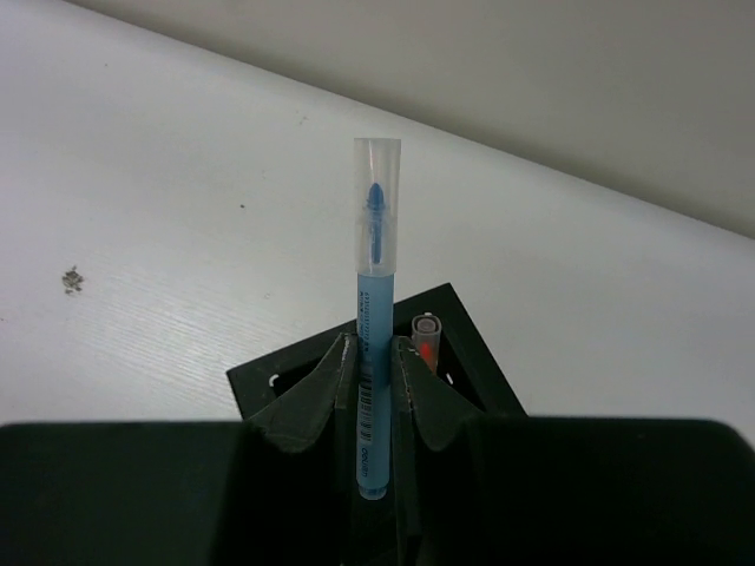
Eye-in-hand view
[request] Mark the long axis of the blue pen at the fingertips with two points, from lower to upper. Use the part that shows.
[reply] (371, 499) and (379, 138)
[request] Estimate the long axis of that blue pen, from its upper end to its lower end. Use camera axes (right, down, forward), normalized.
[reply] x=-0.02, y=0.99, z=0.10
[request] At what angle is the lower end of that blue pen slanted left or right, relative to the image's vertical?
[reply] Left by 1 deg
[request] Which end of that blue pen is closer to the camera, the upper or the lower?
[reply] Upper
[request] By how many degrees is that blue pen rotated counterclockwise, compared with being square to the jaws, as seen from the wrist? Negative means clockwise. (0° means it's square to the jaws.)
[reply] -2
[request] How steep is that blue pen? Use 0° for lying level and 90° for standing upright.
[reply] 32 deg
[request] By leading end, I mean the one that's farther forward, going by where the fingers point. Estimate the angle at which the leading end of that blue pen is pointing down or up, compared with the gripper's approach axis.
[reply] Up by 47 deg
